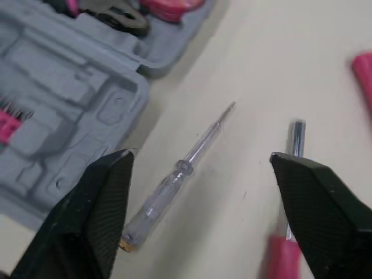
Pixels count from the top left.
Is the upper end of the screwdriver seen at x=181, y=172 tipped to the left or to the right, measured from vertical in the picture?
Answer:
right
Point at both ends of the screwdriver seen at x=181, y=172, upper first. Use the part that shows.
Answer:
x=235, y=103 and x=121, y=248
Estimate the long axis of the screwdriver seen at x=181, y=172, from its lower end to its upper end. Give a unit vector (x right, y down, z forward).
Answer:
[0.61, -0.76, 0.22]
